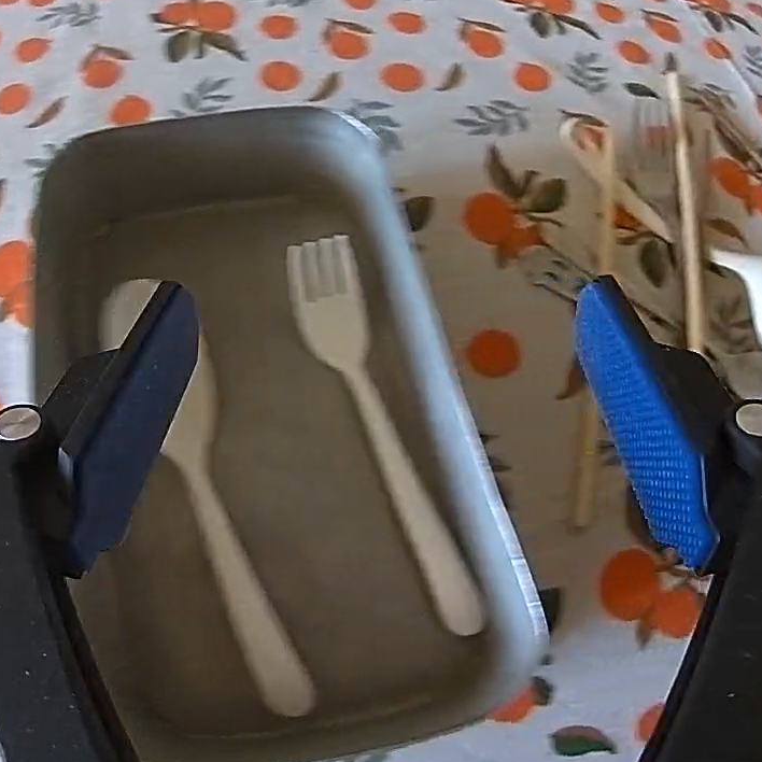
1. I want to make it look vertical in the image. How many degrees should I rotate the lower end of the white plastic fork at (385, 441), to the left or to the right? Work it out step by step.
Ends: lower (475, 633); upper (302, 242)
Result: Turn it left by 24 degrees.
